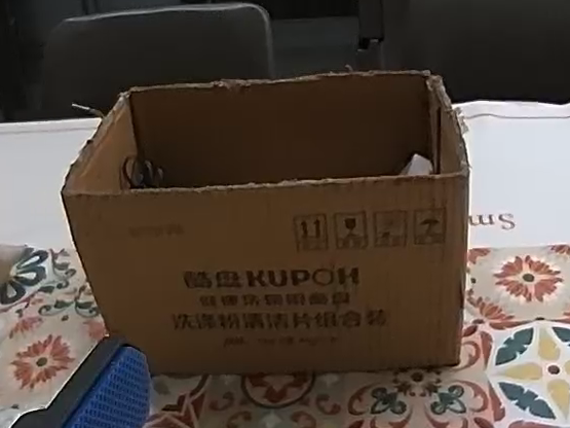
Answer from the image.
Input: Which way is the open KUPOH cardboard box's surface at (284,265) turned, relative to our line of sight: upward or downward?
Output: down
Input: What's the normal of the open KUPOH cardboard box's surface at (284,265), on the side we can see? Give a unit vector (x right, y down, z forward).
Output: (-0.09, 0.58, -0.81)
